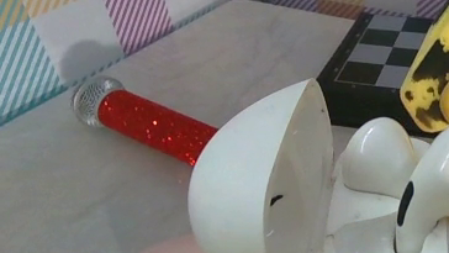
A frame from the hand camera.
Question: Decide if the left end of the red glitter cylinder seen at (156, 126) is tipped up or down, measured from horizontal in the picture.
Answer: up

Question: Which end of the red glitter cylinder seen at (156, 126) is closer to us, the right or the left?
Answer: right

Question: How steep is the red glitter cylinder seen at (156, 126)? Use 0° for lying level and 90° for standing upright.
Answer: 3 deg

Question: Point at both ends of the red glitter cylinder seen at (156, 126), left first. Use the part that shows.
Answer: (100, 102) and (208, 148)

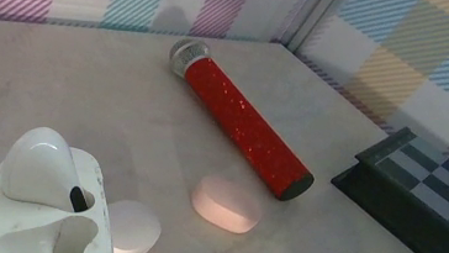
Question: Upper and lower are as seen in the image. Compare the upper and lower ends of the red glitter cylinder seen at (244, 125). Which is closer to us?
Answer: lower

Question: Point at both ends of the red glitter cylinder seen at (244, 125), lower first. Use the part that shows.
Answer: (299, 194) and (193, 61)

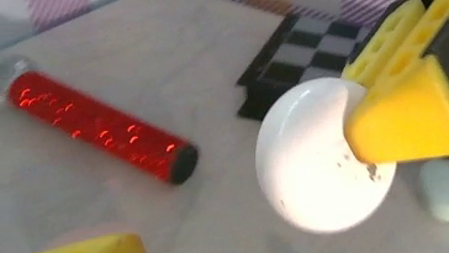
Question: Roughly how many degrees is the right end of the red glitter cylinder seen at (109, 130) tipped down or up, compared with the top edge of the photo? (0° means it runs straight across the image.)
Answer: down by 27 deg

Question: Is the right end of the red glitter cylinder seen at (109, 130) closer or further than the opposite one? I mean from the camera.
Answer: closer

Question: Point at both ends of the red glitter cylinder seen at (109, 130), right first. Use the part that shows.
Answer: (192, 172) and (13, 82)

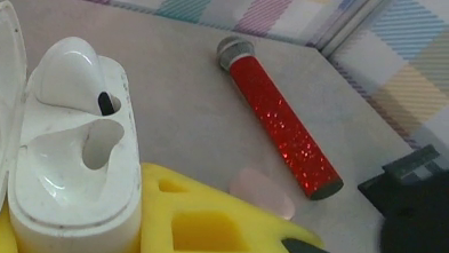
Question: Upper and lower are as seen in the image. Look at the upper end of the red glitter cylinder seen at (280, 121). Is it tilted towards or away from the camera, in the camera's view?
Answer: away

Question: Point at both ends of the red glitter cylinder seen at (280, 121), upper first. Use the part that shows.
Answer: (236, 57) and (330, 195)

